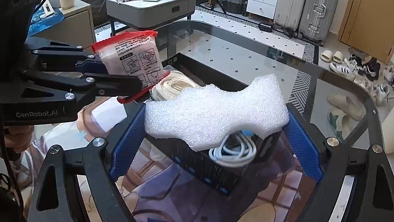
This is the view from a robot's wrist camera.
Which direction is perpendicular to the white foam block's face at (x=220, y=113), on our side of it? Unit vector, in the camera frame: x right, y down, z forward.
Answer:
[-0.16, -0.36, -0.92]
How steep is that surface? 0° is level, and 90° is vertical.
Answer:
26°
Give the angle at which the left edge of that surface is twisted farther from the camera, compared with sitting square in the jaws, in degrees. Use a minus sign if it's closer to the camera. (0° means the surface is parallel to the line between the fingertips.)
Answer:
4
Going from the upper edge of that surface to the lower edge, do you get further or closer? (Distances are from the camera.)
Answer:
closer
